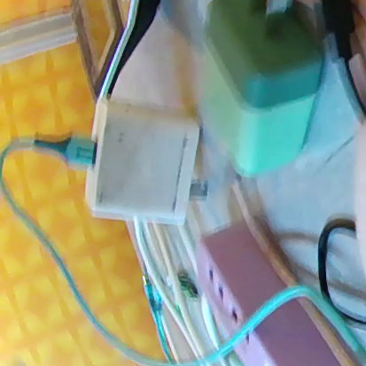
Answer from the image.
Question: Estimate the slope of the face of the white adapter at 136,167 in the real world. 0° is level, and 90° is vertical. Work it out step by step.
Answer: Normal (right, down, forward): [0.36, 0.28, -0.89]
Up: [-0.92, 0.28, -0.26]
Result: 89°.

